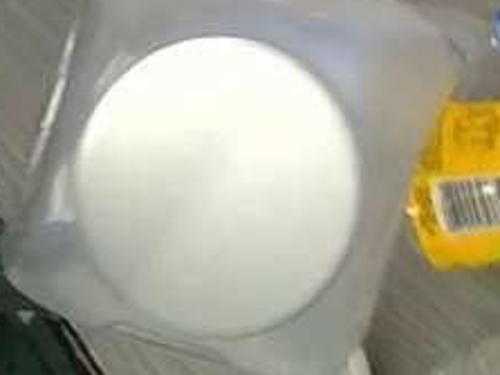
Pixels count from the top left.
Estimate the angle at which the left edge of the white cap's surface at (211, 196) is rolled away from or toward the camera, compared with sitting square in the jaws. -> away from the camera by 8°
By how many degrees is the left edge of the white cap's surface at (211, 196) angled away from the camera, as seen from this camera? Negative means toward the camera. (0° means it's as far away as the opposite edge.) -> 9
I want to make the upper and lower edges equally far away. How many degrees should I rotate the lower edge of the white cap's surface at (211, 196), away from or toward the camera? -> turn it toward the camera by 2°
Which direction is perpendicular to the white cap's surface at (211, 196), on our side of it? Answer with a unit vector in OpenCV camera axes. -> [-0.12, 0.03, -0.99]
